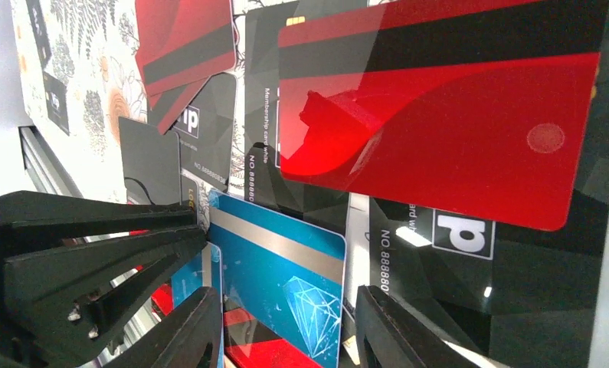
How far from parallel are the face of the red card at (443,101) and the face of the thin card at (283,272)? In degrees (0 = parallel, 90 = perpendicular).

3 degrees

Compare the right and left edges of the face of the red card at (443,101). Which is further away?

the left edge

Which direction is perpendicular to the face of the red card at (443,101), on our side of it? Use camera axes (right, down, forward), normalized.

x=-0.65, y=0.17, z=-0.74

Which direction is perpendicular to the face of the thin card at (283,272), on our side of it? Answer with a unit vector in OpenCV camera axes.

x=-0.68, y=0.14, z=-0.72

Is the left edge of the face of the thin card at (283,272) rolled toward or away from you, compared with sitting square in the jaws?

away from me

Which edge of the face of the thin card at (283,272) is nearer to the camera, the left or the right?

the right edge

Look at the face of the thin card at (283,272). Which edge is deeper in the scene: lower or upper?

the lower edge

